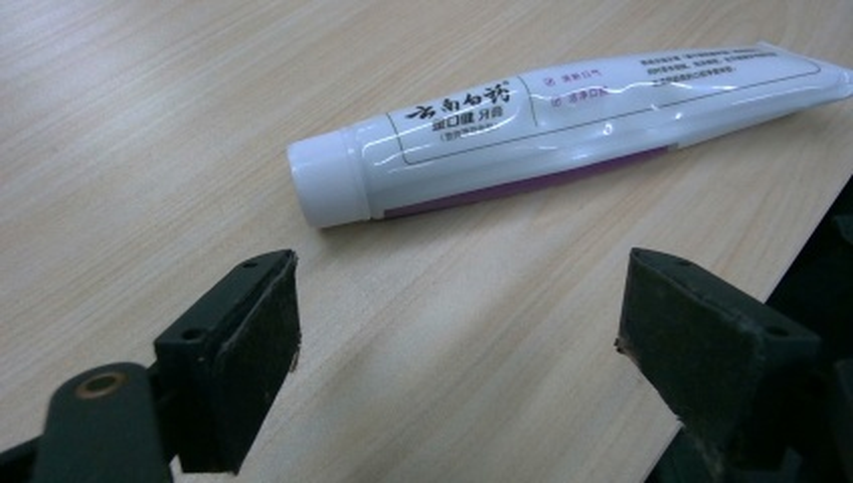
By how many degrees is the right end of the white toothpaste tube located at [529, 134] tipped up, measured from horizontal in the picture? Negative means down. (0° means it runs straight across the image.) 14
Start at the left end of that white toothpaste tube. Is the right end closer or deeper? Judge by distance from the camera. Deeper.
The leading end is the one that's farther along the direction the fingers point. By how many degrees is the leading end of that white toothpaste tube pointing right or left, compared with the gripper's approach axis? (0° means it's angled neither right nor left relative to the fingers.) Right by 75°.
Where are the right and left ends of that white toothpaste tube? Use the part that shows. [851, 54] and [297, 191]
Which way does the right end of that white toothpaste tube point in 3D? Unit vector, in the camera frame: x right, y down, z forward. (0.95, -0.27, 0.18)
